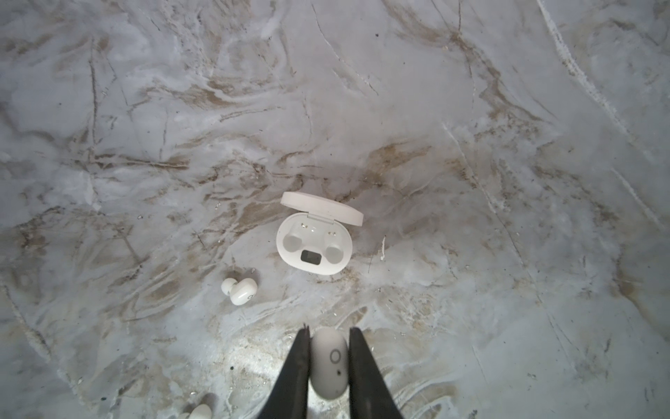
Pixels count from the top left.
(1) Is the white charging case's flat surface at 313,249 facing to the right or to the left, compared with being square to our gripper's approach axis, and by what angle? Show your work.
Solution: Normal (right, down, forward): [0.06, -0.08, -0.99]
Fingers: [-0.03, -0.46, 0.89]
Result: to the right by 2°
